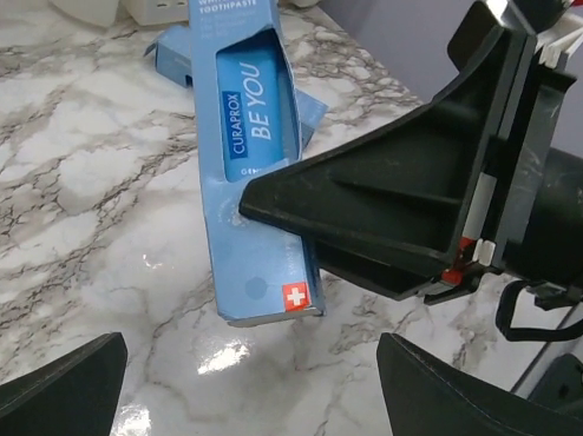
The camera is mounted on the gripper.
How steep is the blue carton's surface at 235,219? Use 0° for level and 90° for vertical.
31 deg
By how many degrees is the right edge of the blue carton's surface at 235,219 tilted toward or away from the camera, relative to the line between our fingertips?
5 deg toward
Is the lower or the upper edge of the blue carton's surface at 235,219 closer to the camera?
Lower
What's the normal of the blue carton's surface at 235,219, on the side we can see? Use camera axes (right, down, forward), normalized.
(-0.05, -0.31, -0.95)
